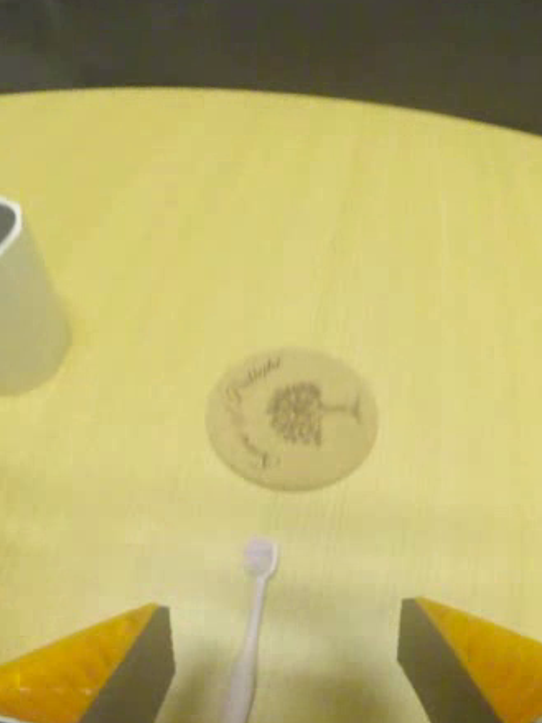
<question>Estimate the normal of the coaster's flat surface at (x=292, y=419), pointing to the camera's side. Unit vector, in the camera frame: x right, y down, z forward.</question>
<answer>x=-0.05, y=-0.65, z=-0.76</answer>
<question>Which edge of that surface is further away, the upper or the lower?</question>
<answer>upper</answer>
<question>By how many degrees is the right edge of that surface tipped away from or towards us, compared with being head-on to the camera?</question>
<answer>towards by 1°</answer>
